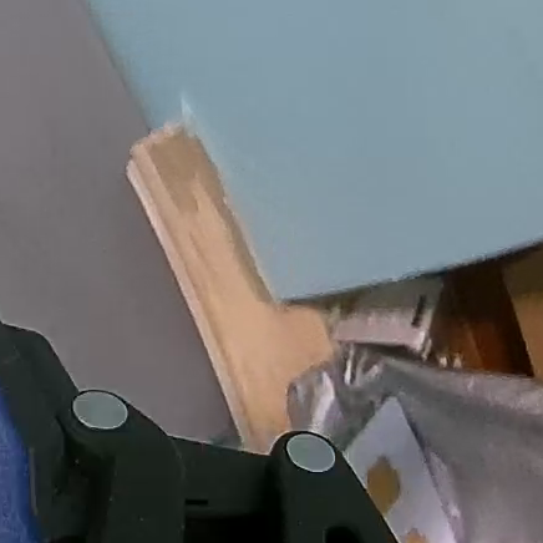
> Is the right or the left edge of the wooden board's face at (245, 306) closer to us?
the left edge
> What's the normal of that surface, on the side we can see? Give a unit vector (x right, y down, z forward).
(0.47, -0.02, -0.88)
